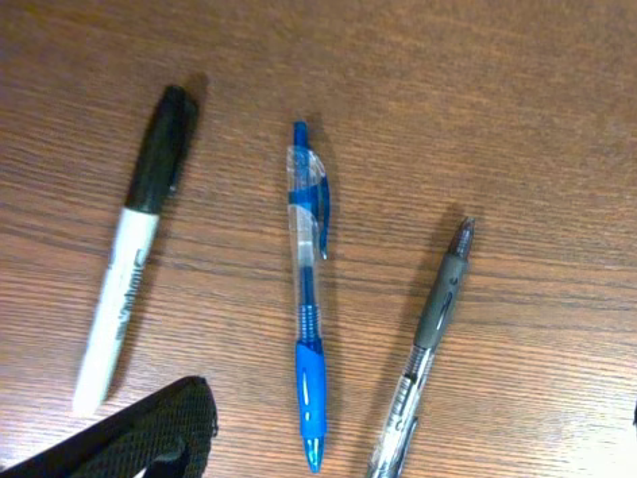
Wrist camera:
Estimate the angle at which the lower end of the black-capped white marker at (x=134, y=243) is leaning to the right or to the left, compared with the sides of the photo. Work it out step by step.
Ends: lower (x=81, y=415); upper (x=182, y=88)
Result: 17 degrees left.
